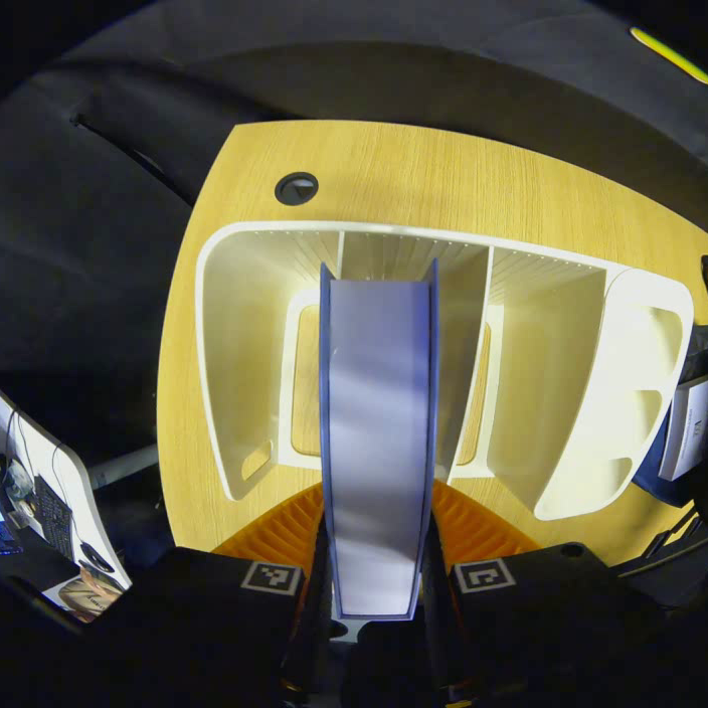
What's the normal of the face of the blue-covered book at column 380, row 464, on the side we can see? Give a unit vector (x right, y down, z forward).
x=-0.10, y=0.01, z=-1.00
